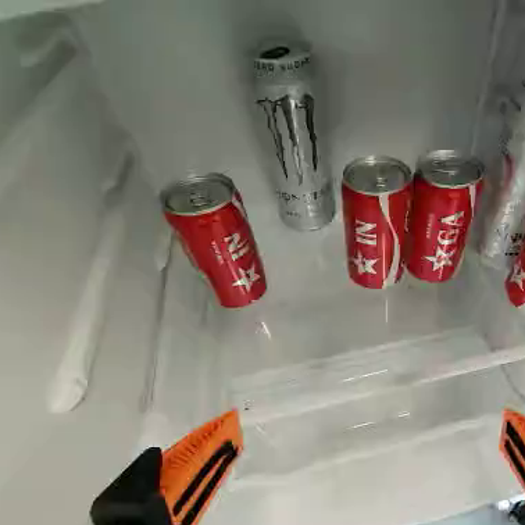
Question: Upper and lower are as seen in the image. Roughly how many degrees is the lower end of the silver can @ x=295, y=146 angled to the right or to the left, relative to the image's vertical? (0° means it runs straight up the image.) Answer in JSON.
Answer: {"direction": "right", "degrees": 10}

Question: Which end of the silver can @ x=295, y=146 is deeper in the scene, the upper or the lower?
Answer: the lower end

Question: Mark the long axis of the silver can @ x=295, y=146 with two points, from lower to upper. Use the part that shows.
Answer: x=310, y=229 and x=276, y=41

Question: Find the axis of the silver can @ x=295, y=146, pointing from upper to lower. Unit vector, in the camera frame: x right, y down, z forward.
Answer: (0.24, 0.76, 0.61)

